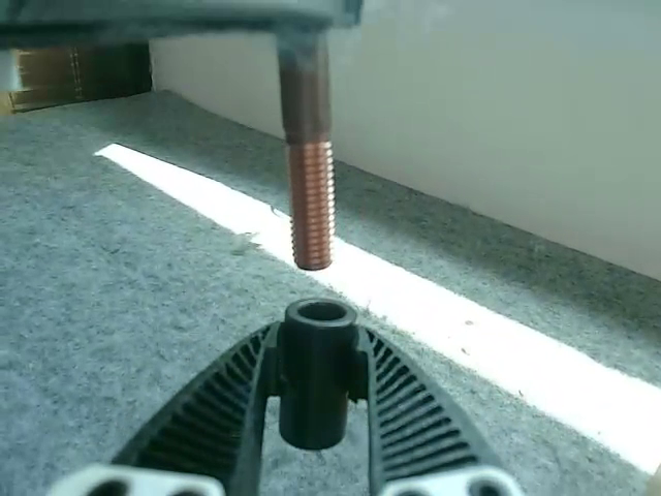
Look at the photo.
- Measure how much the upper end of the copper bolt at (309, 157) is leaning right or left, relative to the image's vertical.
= left by 3°
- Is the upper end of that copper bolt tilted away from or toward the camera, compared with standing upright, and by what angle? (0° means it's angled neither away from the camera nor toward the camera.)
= away by 18°
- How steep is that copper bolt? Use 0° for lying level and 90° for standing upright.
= 71°
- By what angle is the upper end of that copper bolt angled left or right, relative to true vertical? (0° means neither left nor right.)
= left by 7°
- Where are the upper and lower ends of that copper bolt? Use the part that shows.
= (304, 32) and (315, 270)
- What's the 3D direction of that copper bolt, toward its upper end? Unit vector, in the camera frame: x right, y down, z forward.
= (-0.03, -0.96, -0.26)
